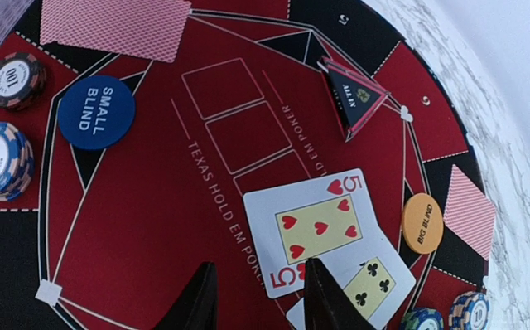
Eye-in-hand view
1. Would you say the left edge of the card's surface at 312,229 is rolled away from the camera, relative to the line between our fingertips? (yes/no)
No
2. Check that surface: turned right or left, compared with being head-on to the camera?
Right
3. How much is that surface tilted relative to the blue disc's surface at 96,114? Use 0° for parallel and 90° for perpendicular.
1 degree
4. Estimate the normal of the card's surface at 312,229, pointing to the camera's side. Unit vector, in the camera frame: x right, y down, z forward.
x=0.33, y=-0.29, z=-0.90
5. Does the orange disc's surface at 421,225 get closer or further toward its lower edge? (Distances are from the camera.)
Closer
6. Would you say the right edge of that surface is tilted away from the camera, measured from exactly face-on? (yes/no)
Yes
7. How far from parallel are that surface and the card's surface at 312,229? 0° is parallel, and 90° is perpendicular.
1 degree
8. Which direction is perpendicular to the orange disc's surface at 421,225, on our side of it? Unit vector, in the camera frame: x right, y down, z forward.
x=0.31, y=-0.29, z=-0.90
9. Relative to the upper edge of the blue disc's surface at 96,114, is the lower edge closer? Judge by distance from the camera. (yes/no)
Yes
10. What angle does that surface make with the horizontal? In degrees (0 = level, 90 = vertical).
1 degree
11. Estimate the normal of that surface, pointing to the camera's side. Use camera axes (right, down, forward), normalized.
x=0.34, y=-0.29, z=-0.89
